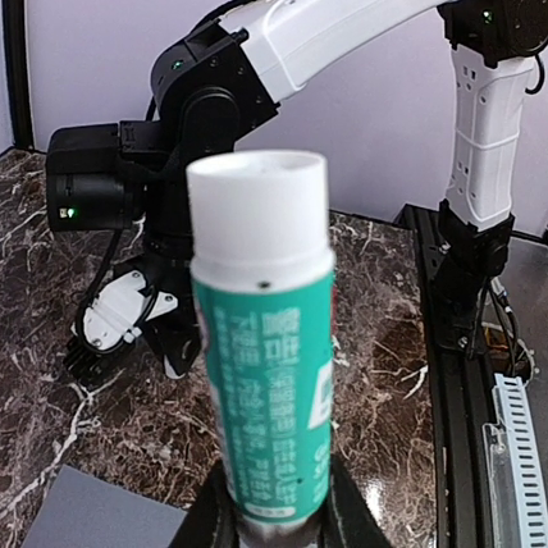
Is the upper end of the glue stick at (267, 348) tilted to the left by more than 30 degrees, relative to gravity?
no

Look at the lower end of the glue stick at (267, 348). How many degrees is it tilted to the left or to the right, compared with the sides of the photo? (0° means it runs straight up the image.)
to the right by 5 degrees

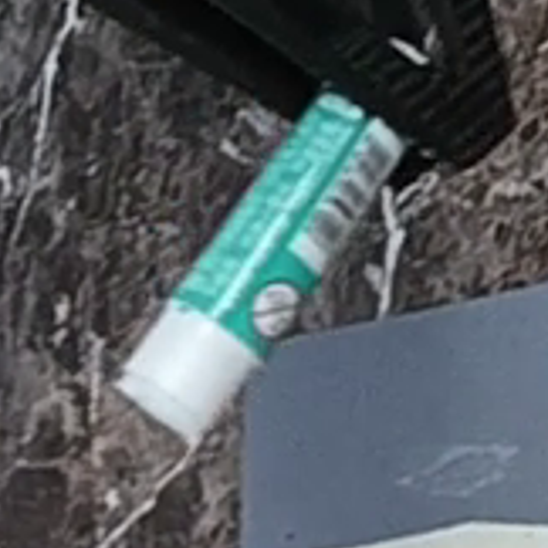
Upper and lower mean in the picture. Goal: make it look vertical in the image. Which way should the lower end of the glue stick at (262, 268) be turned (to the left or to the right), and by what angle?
turn it to the right by 35 degrees

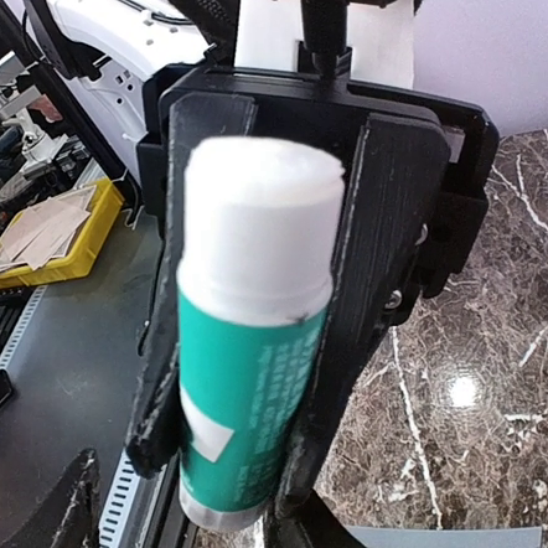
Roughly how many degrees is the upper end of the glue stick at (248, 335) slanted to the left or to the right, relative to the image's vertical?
to the right by 7 degrees

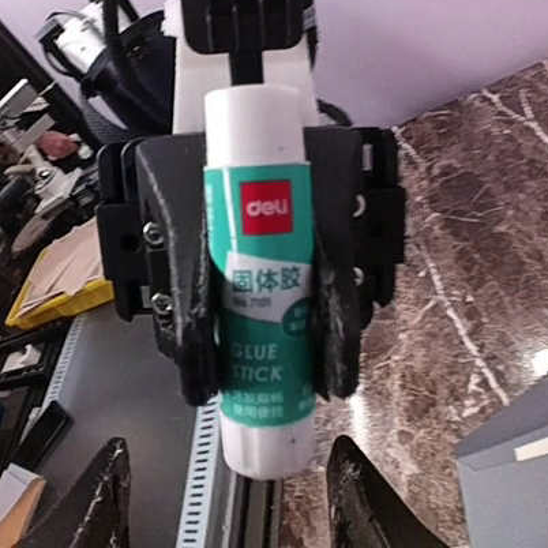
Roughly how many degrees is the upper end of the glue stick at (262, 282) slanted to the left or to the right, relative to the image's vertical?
to the left by 2 degrees

